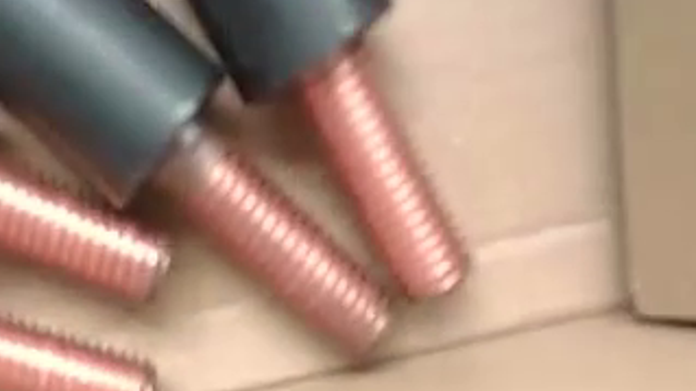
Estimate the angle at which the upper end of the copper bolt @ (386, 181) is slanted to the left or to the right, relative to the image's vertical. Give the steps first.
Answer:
Ends: upper (324, 64); lower (444, 293)
Result: left by 28°
